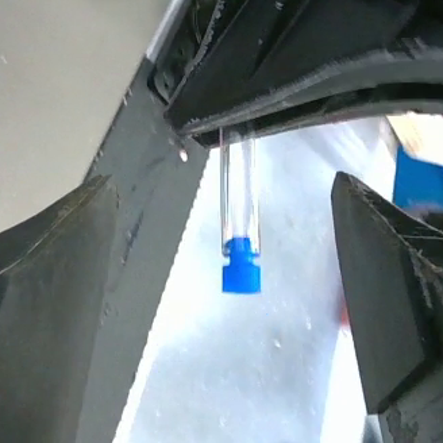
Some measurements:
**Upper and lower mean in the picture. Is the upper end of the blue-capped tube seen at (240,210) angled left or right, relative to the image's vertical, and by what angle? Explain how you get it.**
Ends: upper (238,131); lower (241,293)
Result: left by 1 degree

